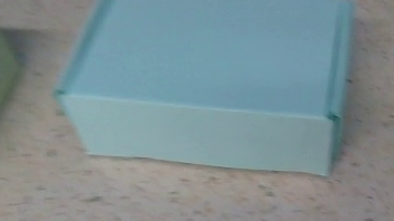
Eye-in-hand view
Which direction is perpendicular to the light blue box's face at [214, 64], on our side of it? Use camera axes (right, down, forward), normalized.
[-0.19, -0.70, -0.69]

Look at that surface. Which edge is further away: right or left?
The left edge

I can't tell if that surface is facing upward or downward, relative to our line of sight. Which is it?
Upward

